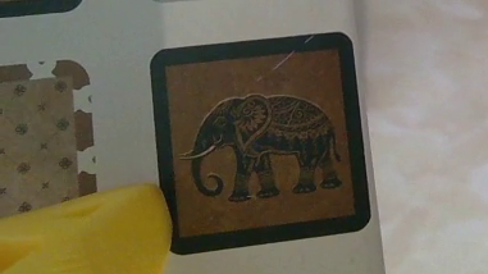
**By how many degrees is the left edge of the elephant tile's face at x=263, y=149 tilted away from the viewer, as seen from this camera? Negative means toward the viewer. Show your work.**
Normal (right, down, forward): [-0.16, 0.09, -0.98]
Result: 7

